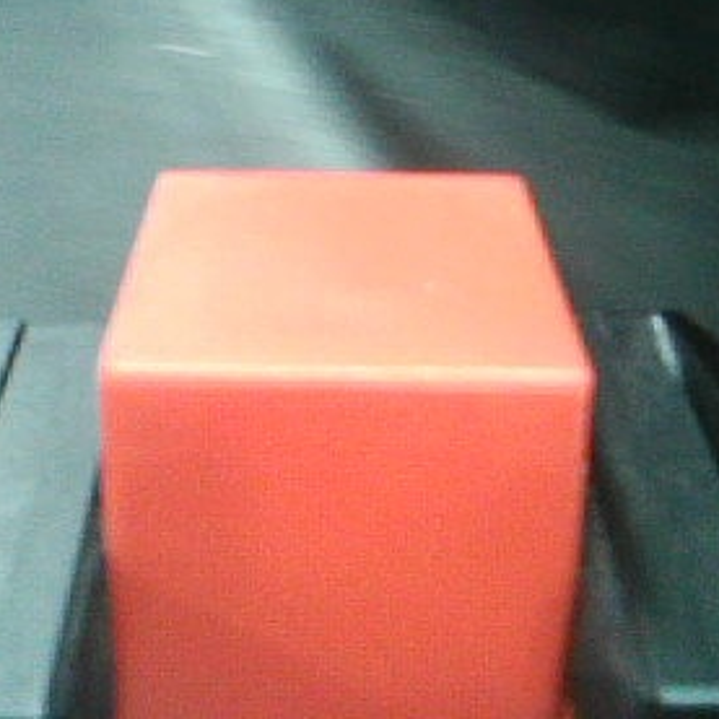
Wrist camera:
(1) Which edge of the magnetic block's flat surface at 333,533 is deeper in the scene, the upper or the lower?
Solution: lower
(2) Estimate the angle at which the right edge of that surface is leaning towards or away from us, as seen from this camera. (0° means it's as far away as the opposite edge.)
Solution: 4° away
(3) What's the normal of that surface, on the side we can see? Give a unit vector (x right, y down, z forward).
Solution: (0.07, 0.52, -0.85)
